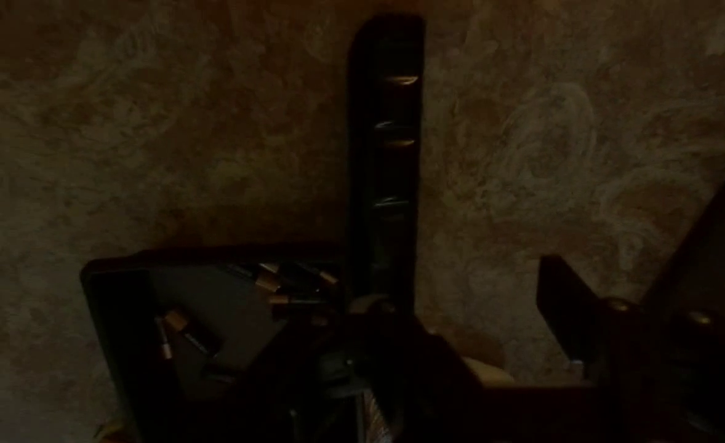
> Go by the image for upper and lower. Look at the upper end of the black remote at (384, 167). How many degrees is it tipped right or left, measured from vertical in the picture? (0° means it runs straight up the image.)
Right by 1°.
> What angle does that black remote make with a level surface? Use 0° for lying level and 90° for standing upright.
7°.
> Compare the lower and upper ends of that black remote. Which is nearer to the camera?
Upper.
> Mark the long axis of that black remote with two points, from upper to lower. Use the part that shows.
(387, 13) and (381, 309)
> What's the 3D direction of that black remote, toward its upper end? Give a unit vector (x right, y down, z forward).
(0.01, -0.96, -0.26)
